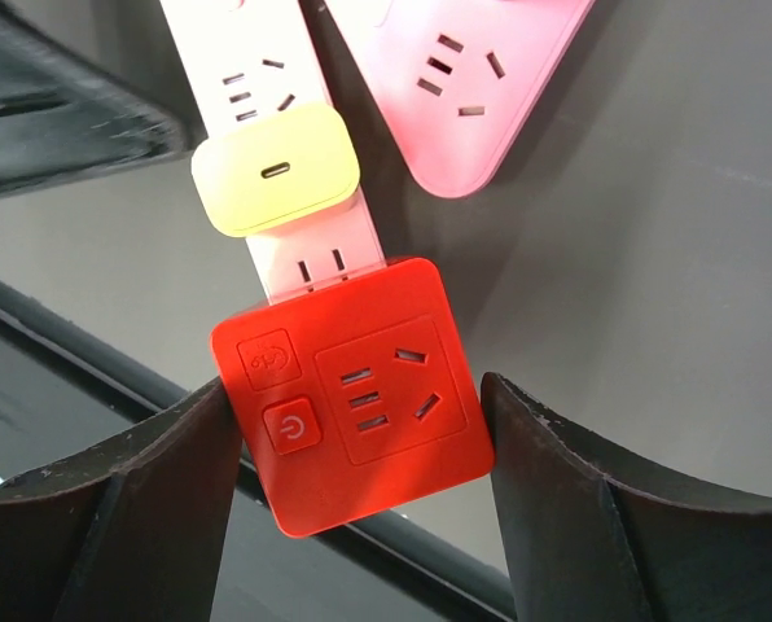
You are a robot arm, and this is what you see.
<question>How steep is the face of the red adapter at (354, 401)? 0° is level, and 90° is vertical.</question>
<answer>28 degrees</answer>
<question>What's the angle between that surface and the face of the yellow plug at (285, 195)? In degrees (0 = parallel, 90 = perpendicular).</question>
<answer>6 degrees</answer>
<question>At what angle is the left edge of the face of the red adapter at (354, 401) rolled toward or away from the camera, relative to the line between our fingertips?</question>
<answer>0 degrees</answer>
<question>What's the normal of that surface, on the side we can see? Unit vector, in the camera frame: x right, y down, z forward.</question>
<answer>[0.03, 0.06, -1.00]</answer>
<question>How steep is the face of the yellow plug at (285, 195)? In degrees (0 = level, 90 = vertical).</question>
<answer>22 degrees</answer>
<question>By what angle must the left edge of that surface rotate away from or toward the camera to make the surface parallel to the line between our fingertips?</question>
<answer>turn it 5 degrees toward the camera</answer>
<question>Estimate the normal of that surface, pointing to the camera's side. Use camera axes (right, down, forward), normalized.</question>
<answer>[-0.06, 0.07, -1.00]</answer>
